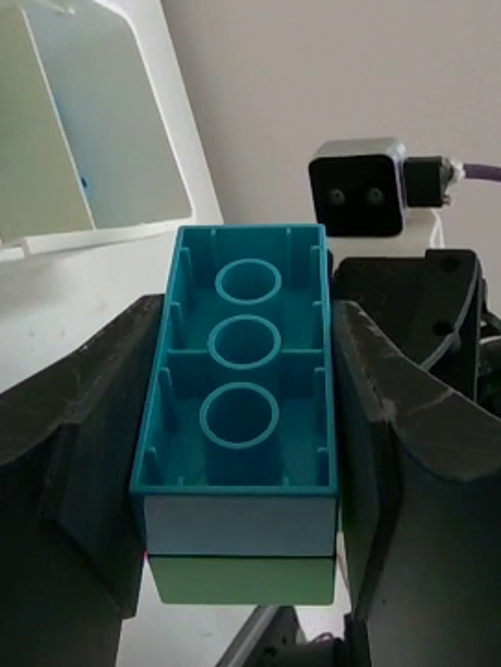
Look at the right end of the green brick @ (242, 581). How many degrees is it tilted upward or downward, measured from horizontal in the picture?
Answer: 0 degrees
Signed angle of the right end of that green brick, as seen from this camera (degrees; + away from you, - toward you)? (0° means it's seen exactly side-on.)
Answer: -5
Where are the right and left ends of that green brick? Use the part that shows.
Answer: (335, 580) and (148, 581)
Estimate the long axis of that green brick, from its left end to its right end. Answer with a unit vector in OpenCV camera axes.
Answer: [1.00, -0.01, -0.07]
